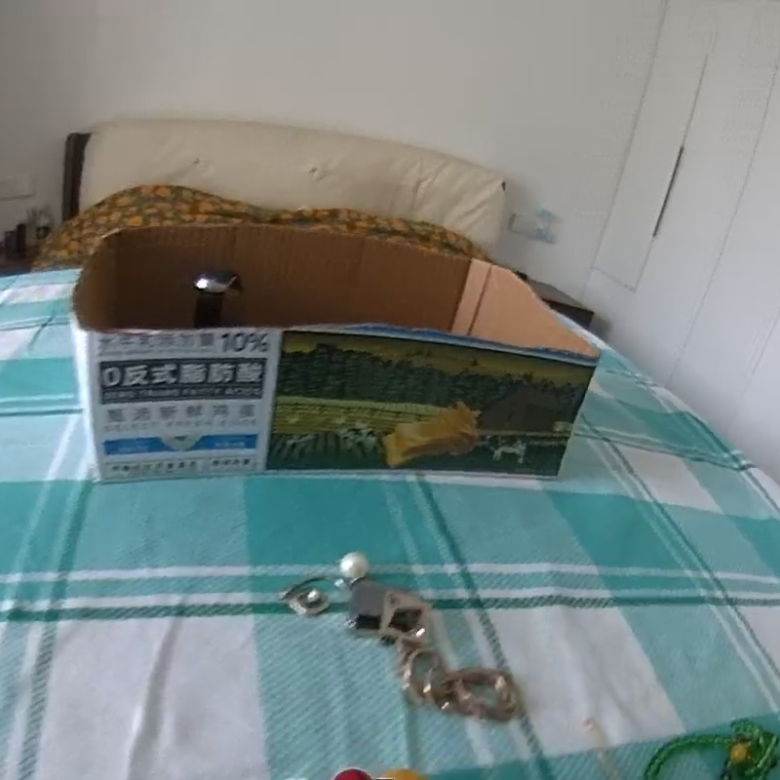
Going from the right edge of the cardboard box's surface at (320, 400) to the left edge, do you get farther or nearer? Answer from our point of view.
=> nearer
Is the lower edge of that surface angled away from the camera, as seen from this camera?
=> yep
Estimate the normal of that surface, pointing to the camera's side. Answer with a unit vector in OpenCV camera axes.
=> [0.32, 0.45, -0.84]
